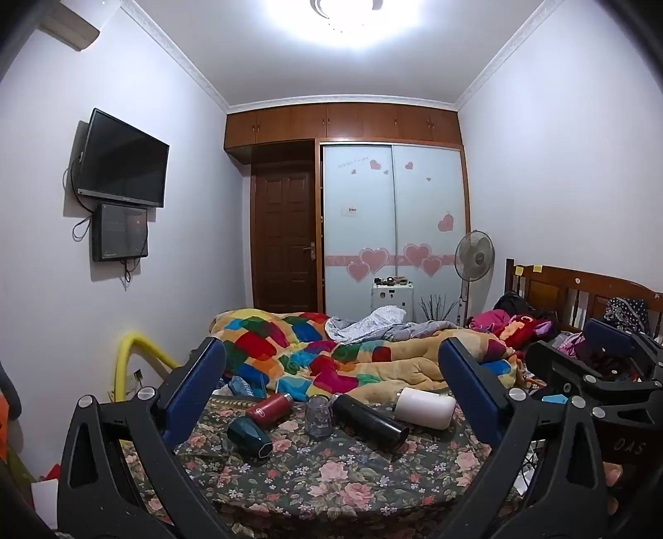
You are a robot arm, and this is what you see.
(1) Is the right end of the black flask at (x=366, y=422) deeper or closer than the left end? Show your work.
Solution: Ends: right (x=402, y=444); left (x=331, y=397)
Axis, left to right (right, down, forward): (0.64, 0.15, -0.75)
Result: Closer
